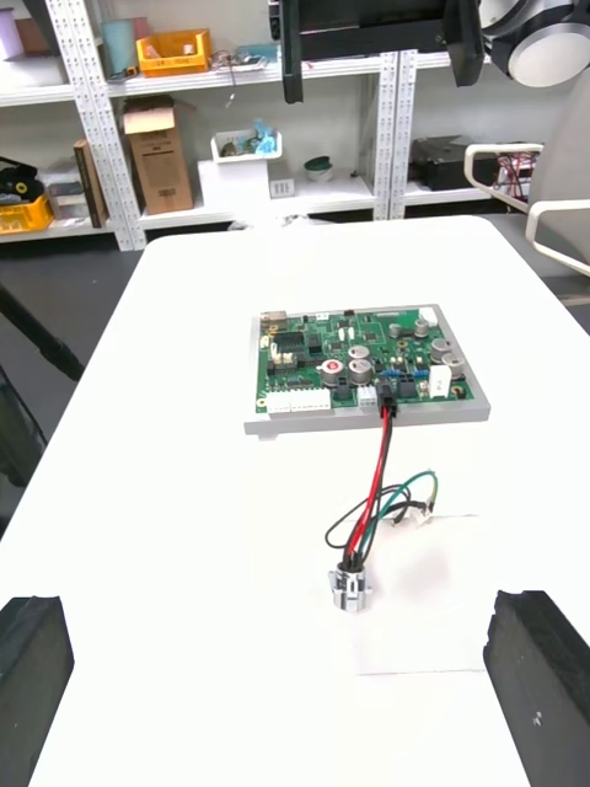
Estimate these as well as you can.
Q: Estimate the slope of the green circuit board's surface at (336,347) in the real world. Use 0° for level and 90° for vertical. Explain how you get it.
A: Normal (right, down, forward): (-0.05, -0.76, -0.65)
Up: (-0.06, -0.76, -0.64)
Result: 0 deg
